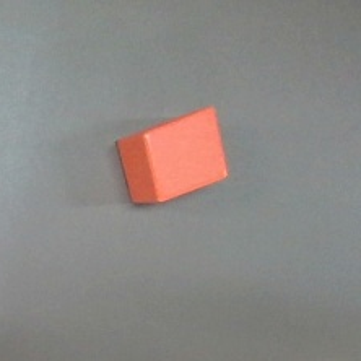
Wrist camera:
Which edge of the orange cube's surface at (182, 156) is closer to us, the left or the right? left
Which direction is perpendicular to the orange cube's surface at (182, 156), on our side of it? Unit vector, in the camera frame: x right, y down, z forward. [0.41, -0.03, -0.91]
